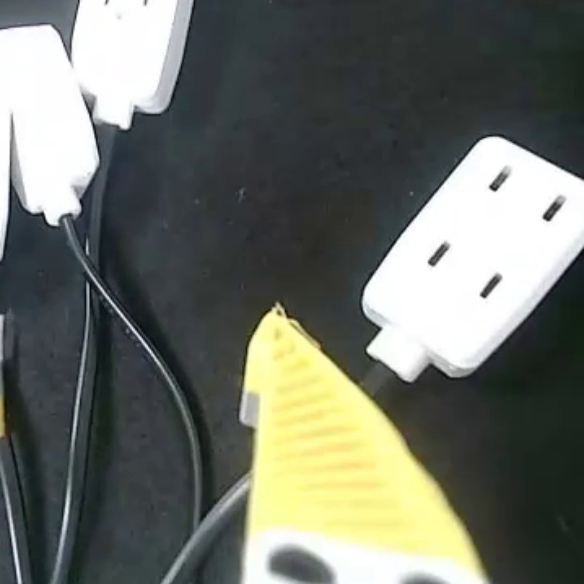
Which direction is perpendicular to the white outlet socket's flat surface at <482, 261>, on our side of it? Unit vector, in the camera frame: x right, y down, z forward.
x=-0.05, y=-0.16, z=-0.99
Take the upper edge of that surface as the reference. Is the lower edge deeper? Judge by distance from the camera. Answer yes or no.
No.
